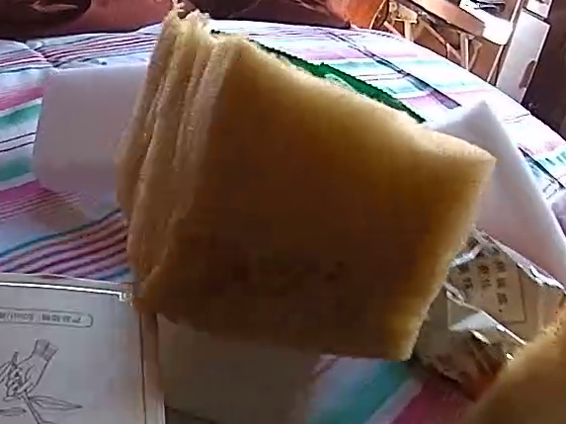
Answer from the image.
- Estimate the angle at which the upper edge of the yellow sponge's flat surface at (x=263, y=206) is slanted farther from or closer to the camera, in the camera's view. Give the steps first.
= Normal (right, down, forward): (-0.08, 0.37, -0.92)
Result: 21 degrees closer to the camera
